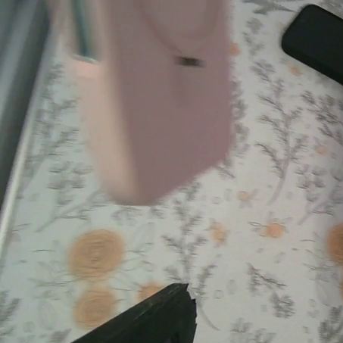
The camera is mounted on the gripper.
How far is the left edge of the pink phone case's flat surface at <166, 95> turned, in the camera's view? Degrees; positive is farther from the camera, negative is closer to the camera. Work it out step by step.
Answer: Normal (right, down, forward): (0.81, 0.10, -0.57)
Result: -54
